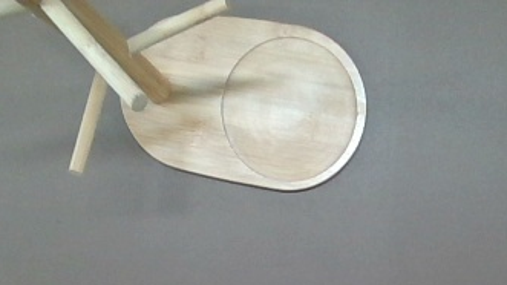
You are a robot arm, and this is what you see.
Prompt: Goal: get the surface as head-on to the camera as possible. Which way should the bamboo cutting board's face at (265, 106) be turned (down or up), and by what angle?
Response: turn it down by 9 degrees

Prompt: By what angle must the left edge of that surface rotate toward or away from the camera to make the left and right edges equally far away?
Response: turn it toward the camera by 4 degrees

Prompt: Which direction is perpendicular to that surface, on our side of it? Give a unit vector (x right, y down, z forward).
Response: [-0.09, -0.11, -0.99]

